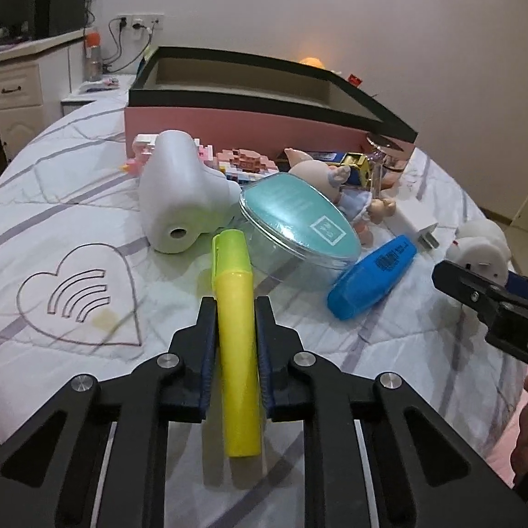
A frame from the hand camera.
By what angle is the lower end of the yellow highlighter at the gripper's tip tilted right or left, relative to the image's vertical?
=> 4° right
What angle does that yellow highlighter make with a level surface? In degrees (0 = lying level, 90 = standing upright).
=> 7°
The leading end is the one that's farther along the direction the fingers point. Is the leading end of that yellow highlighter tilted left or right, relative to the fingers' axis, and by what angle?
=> 4° left
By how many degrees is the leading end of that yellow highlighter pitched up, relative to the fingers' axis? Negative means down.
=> 37
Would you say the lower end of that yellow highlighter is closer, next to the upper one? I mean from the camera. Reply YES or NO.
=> YES
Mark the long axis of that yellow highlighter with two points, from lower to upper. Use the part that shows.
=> (246,458) and (230,229)
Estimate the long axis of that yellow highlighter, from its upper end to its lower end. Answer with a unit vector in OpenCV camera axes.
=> [0.12, 0.85, -0.51]
